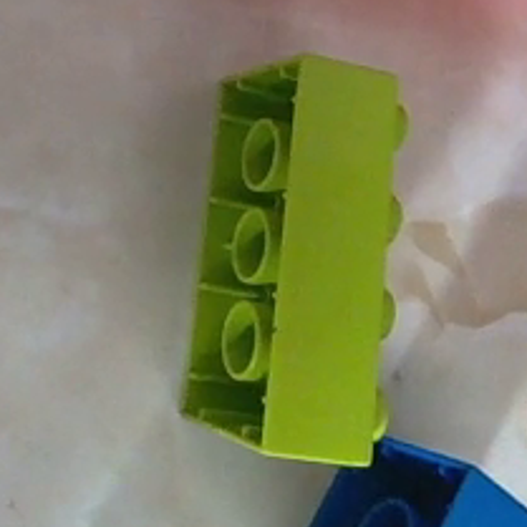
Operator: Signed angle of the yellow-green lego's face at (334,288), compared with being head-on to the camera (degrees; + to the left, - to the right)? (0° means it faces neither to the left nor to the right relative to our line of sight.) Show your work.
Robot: Normal (right, down, forward): [0.43, 0.01, -0.90]
Result: -29
